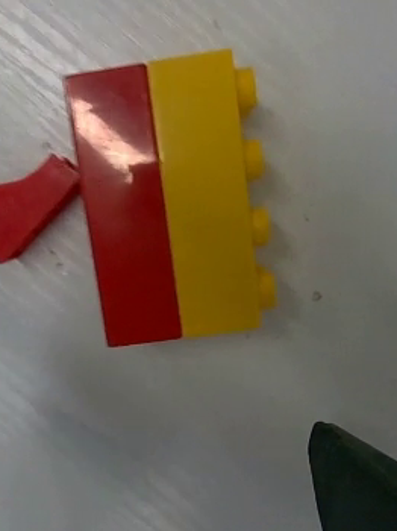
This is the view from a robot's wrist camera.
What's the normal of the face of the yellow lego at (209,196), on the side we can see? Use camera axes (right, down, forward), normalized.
[0.04, 0.12, -0.99]
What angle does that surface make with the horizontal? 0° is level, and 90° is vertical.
2 deg
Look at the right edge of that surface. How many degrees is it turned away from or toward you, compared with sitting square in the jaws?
toward me by 1 deg
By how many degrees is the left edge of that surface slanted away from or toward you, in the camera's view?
toward me by 3 deg
